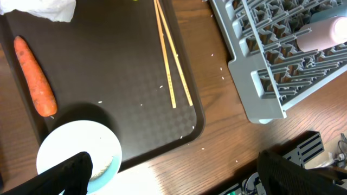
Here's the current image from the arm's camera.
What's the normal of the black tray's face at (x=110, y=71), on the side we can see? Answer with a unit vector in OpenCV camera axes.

(0.33, -0.03, -0.94)

